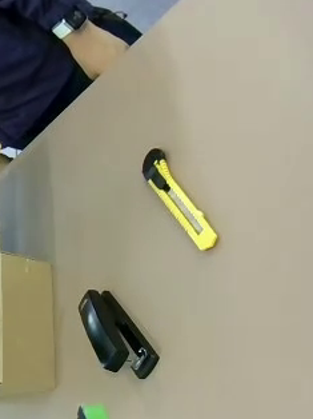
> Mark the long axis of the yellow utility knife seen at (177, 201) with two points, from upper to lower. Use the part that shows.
(142, 156) and (210, 247)
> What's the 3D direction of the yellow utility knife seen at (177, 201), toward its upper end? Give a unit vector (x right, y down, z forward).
x=-0.46, y=-0.64, z=0.62
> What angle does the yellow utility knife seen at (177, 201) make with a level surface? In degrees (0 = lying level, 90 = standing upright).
2 degrees
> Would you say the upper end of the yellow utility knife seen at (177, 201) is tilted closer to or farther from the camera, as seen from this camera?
Farther
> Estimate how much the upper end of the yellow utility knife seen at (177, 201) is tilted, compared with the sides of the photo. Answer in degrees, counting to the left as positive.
37
